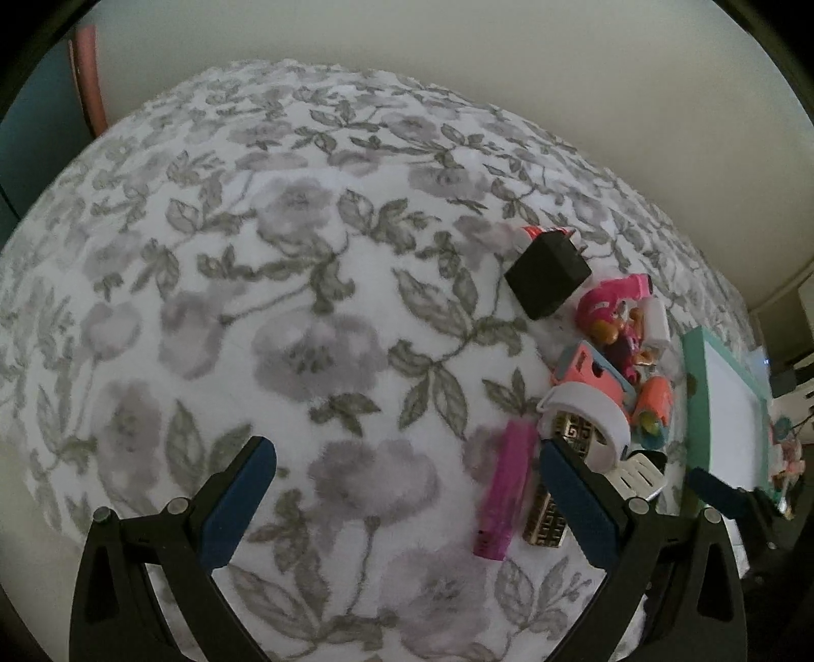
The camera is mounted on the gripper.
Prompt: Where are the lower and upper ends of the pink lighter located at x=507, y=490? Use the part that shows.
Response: x=485, y=558 and x=524, y=421

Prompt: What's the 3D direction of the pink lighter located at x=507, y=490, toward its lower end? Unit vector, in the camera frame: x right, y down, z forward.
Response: (-0.33, 0.82, -0.47)

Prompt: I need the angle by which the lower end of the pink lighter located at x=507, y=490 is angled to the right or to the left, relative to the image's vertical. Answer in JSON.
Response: {"direction": "left", "degrees": 16}

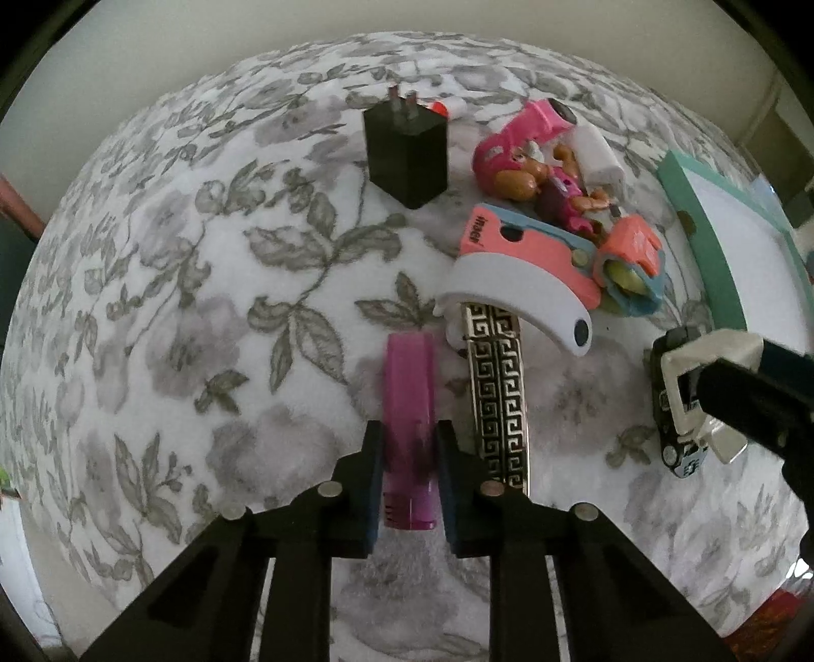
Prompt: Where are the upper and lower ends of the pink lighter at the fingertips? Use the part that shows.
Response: x=406, y=333 and x=411, y=530

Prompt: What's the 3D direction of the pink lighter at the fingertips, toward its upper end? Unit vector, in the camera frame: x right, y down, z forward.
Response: (-0.02, -0.93, 0.36)

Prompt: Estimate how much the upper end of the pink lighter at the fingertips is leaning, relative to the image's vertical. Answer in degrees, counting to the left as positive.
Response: 1

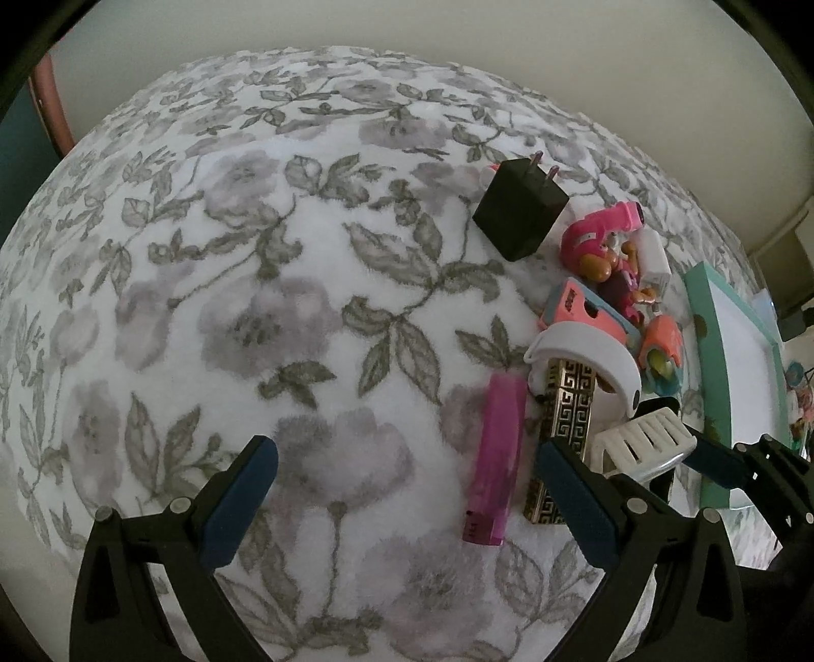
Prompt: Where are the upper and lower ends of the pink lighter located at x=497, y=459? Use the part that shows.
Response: x=508, y=373 and x=480, y=544

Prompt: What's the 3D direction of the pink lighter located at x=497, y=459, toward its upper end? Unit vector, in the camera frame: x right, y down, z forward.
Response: (0.21, -0.88, 0.42)

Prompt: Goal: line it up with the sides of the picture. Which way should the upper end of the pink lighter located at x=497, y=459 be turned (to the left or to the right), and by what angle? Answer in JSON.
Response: {"turn": "left", "degrees": 9}

